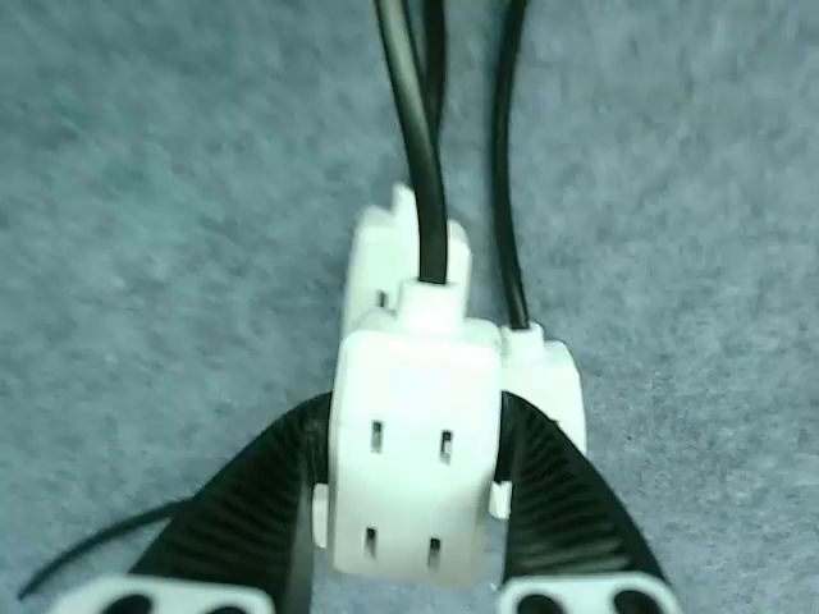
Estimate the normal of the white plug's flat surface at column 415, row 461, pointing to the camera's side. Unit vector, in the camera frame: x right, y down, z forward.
(-0.10, 0.19, -0.98)
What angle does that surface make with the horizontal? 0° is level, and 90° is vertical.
17°
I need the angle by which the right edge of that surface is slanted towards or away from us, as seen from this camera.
6° towards
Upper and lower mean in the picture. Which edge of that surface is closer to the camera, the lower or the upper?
upper
